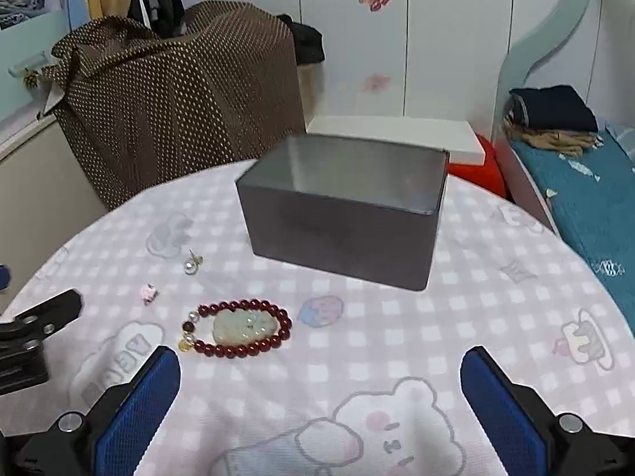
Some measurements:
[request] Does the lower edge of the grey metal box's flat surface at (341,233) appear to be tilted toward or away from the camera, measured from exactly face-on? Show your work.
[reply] Normal (right, down, forward): [-0.37, 0.61, -0.69]
Result: Away.
